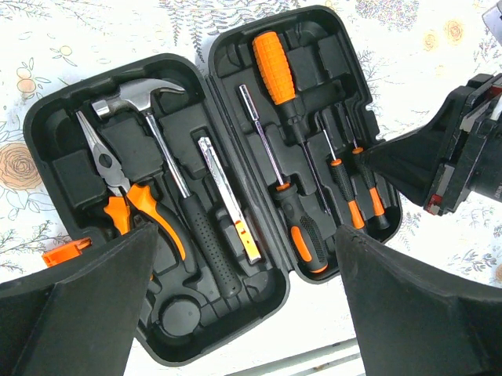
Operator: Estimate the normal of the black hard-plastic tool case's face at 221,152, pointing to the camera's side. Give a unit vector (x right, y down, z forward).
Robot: x=0.32, y=0.07, z=-0.95
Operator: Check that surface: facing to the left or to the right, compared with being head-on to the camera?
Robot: Right
